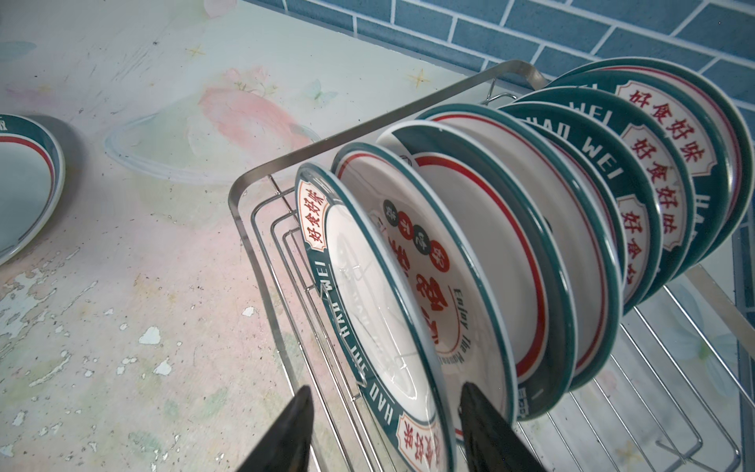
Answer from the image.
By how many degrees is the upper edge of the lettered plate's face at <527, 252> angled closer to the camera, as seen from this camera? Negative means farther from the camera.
21

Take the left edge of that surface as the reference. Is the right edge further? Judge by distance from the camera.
No.

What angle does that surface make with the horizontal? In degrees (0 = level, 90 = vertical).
65°.

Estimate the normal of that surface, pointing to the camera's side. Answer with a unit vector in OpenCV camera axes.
(-0.77, 0.29, -0.56)

